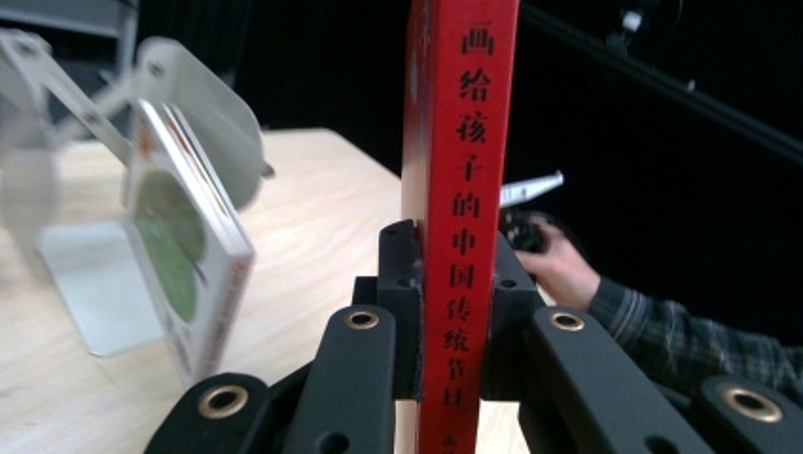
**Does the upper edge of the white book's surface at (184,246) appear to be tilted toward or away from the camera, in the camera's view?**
toward

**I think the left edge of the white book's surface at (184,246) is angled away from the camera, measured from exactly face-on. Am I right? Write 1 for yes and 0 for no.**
1

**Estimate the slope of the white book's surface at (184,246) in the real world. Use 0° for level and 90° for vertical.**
90°

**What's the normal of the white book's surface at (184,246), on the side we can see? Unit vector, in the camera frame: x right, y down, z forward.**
x=-0.69, y=0.08, z=-0.72

